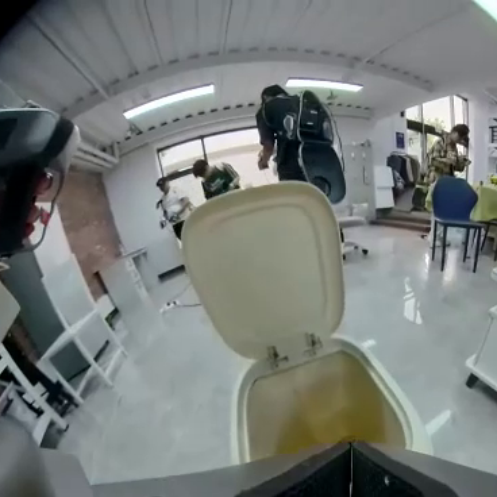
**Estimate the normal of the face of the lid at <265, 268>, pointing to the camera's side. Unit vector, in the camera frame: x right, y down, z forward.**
[-0.04, 0.20, -0.98]

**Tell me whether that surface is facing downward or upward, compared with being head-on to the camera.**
down

